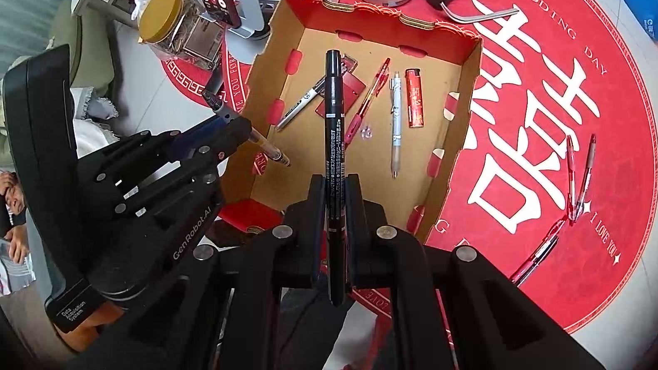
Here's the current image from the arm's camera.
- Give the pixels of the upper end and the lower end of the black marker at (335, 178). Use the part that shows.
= (332, 50) and (337, 306)
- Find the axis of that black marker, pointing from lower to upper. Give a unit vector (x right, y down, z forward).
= [-0.02, -0.97, -0.24]
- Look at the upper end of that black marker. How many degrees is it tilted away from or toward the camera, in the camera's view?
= Toward the camera by 17 deg.
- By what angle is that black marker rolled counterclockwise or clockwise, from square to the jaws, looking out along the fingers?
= Counterclockwise by 1 deg.
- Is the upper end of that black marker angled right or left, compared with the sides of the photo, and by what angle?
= Left by 1 deg.
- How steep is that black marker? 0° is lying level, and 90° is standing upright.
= 7 deg.
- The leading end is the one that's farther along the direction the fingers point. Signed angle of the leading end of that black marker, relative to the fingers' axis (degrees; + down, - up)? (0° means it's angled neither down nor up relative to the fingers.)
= -74
